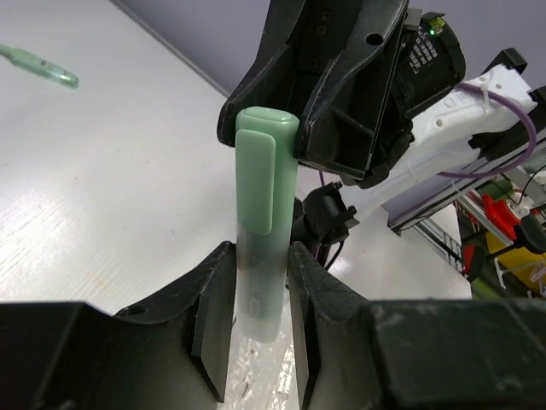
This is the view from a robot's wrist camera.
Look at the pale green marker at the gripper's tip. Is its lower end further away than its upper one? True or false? True
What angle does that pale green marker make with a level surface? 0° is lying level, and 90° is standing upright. 54°
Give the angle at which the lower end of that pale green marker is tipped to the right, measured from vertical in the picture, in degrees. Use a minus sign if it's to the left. -3
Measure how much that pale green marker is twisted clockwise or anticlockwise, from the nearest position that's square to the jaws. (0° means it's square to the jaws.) 4° clockwise
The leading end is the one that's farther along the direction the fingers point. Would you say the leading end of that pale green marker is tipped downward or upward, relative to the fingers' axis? Up
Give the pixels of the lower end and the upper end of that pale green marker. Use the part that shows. 258,341 and 270,107
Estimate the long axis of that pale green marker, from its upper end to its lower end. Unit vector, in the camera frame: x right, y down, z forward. [-0.06, 0.83, 0.56]
